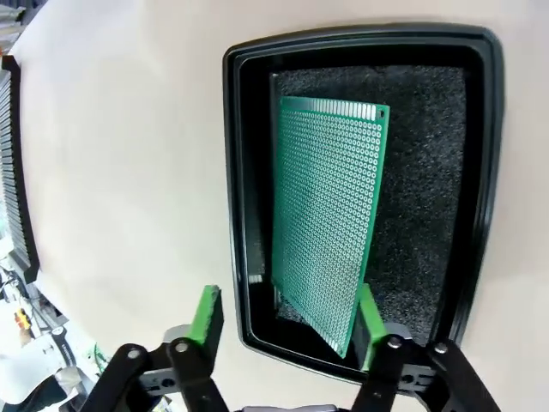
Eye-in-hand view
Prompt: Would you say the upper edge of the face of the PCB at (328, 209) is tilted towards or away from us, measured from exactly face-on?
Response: towards

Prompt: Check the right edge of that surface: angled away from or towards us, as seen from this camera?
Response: towards

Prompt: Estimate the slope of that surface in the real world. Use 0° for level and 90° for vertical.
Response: 22°

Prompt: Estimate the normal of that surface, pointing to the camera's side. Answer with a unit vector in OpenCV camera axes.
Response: (-0.79, 0.13, -0.60)

